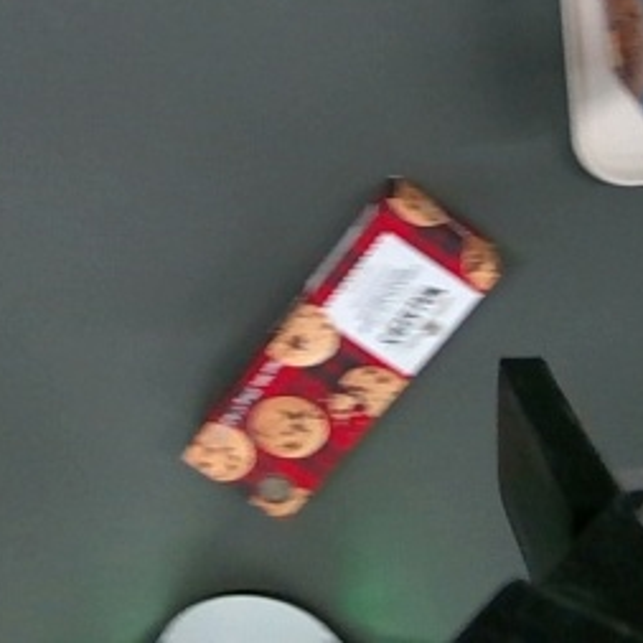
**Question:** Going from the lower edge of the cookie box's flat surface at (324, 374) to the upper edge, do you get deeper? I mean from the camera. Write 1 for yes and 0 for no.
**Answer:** 0

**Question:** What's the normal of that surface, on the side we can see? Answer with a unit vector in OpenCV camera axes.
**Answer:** [-0.02, 0.51, -0.86]

